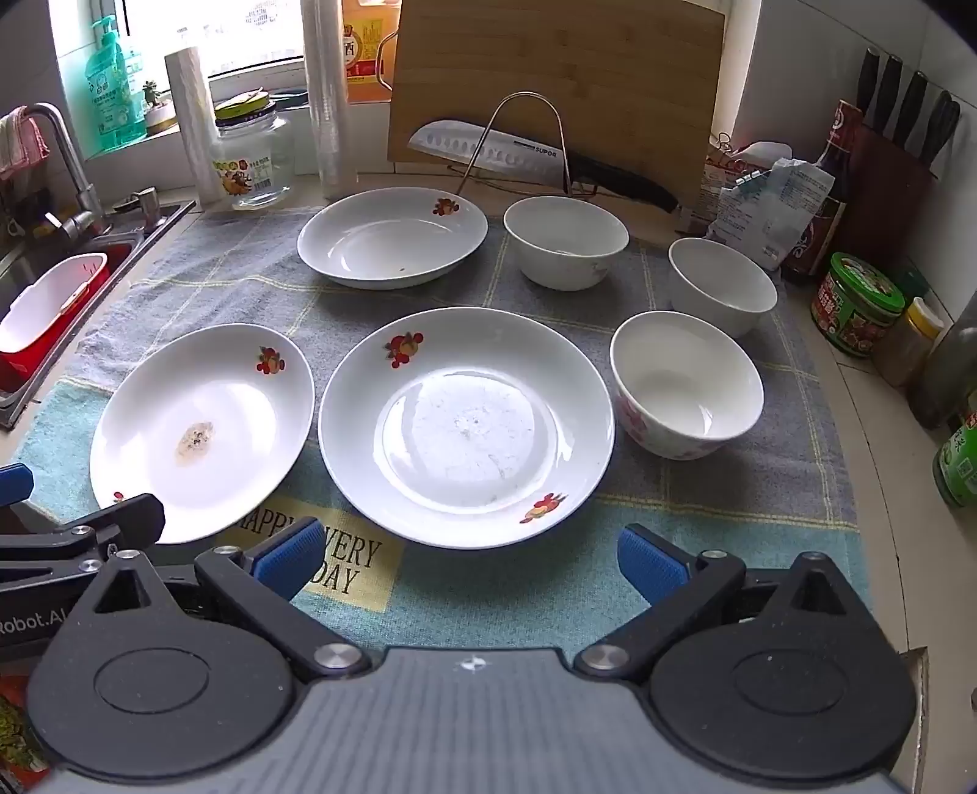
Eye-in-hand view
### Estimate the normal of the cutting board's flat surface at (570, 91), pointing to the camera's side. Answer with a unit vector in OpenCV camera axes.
x=-0.13, y=0.51, z=-0.85

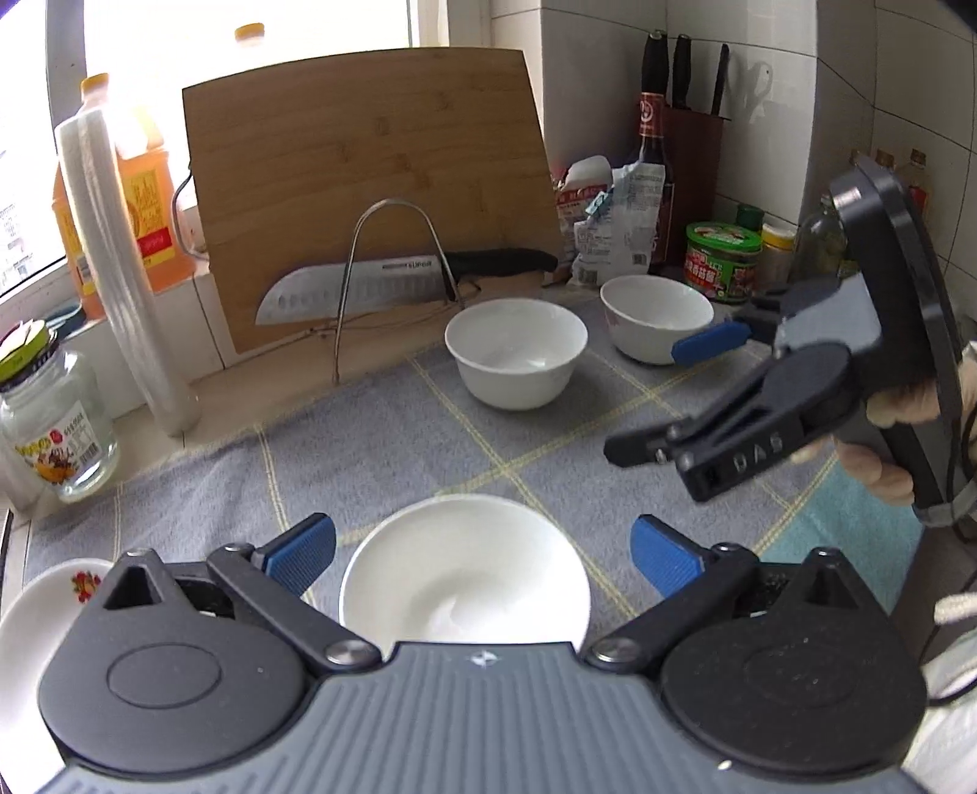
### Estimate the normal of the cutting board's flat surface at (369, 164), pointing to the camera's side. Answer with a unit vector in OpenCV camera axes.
x=0.50, y=0.23, z=-0.83

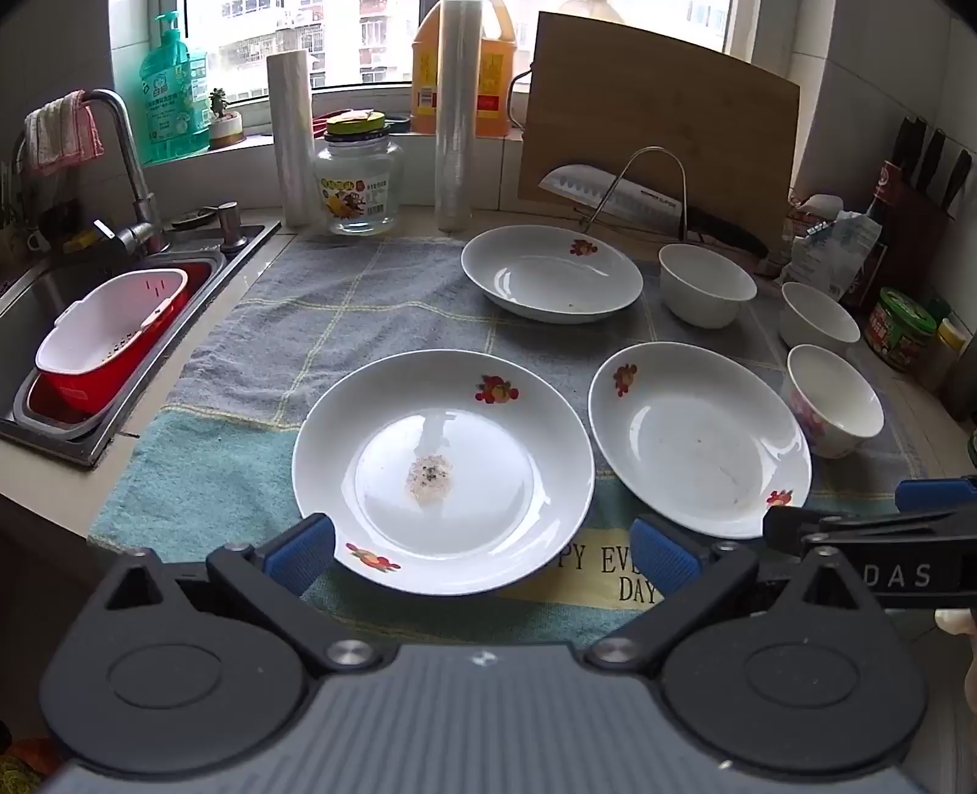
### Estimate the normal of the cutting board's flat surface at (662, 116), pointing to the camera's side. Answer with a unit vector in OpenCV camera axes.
x=-0.07, y=0.43, z=-0.90

